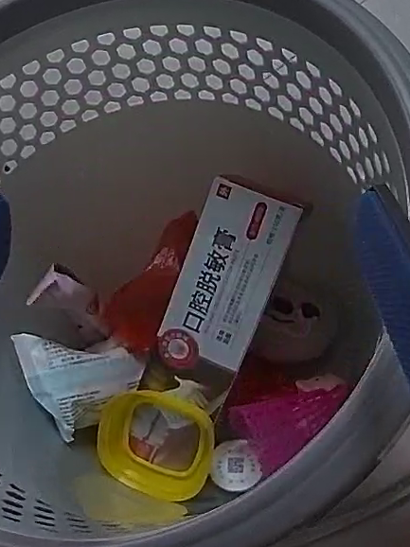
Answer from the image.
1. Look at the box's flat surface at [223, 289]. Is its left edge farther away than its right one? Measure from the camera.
Yes
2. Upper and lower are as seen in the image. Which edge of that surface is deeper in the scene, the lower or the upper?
Lower
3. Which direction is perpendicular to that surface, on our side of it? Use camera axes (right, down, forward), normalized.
x=-0.34, y=0.21, z=-0.92
